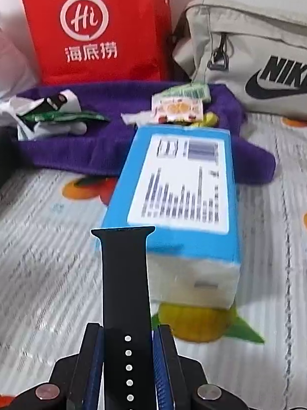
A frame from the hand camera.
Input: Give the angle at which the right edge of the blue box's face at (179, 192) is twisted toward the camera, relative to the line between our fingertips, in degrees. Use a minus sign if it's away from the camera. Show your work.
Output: Normal (right, down, forward): x=-0.04, y=-0.74, z=-0.67
Line between the fingertips: x=1.00, y=0.01, z=0.08
Result: 6
